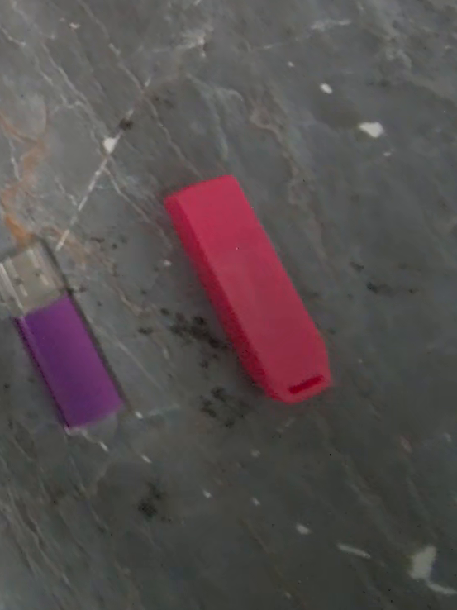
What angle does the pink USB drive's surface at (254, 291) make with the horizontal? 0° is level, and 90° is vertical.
1 degree

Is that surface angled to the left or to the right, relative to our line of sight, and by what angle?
36 degrees right

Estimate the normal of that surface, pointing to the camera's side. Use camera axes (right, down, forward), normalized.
[0.56, 0.01, -0.83]

